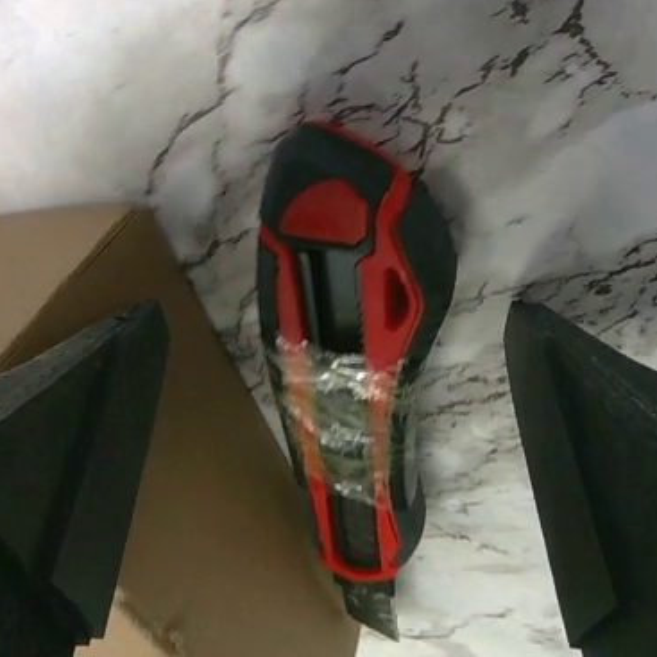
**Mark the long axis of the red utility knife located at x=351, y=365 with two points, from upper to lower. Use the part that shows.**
x=342, y=122 and x=363, y=638

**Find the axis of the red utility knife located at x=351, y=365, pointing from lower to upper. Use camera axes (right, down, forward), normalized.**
(-0.05, -0.73, -0.68)

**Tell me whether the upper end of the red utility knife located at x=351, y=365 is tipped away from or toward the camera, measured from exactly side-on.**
Toward

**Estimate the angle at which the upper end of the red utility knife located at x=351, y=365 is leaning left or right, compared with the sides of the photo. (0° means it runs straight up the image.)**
Left by 2°

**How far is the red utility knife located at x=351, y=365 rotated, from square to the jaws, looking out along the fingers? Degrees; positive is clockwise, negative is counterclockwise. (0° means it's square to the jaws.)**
0

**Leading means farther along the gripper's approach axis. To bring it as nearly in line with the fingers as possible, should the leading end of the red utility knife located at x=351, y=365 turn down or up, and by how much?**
Turn it down by 75°

